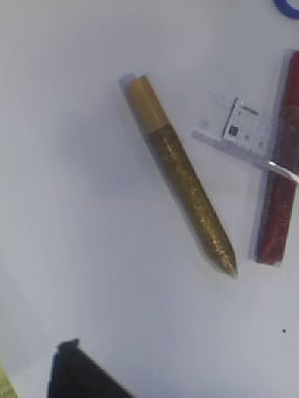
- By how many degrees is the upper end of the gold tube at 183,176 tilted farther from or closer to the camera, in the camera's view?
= 8 degrees closer.
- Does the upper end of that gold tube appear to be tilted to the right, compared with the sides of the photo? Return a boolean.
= False
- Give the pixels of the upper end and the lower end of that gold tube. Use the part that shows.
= 135,79 and 232,277
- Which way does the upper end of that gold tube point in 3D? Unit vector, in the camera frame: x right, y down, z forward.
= x=-0.42, y=-0.90, z=-0.14
